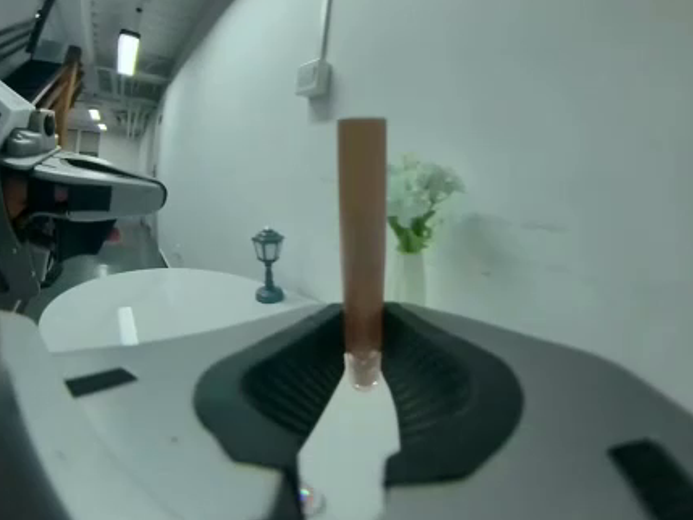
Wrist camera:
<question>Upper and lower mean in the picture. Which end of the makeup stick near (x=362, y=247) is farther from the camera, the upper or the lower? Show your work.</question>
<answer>Ends: upper (x=363, y=118); lower (x=363, y=388)
Axis, lower to upper (right, down, forward): [-0.03, -0.85, -0.52]
Result: lower</answer>
